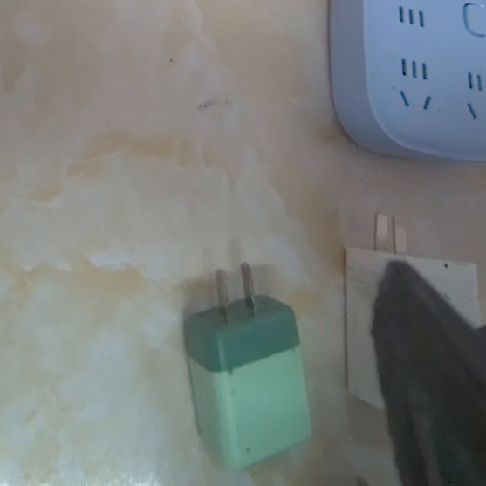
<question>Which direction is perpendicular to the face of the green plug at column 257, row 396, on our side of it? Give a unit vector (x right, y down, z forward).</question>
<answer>[0.51, 0.13, -0.85]</answer>
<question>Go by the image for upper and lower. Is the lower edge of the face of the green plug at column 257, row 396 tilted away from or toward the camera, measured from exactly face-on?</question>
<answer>Away</answer>
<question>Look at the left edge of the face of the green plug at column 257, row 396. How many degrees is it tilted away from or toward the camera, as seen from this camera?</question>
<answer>33° toward</answer>
